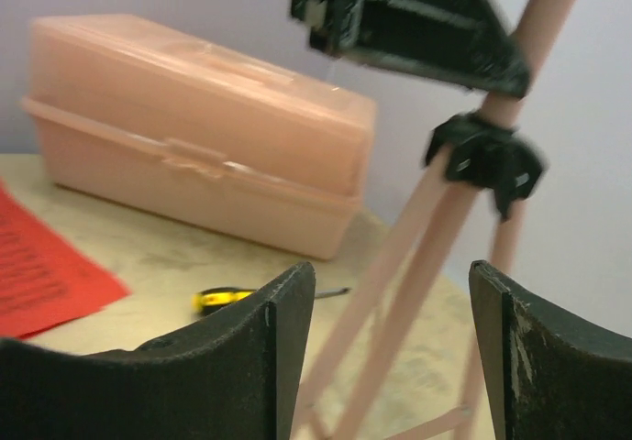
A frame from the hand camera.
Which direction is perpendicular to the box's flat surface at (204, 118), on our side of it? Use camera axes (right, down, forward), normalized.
[-0.15, 0.40, -0.91]
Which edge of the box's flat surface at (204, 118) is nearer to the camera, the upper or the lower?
Upper
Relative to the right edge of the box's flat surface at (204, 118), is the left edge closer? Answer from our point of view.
No
